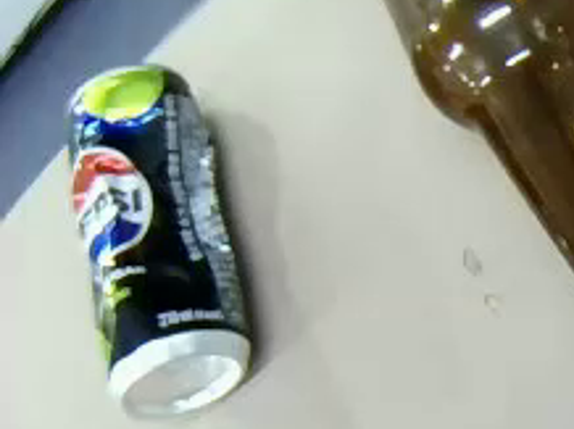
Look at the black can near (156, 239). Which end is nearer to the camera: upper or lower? The lower end.
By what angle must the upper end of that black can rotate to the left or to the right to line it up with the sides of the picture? Turn it 10 degrees to the right.
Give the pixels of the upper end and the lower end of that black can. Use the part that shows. (134, 67) and (192, 408)
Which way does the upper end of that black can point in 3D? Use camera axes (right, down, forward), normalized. (-0.23, -0.86, 0.45)
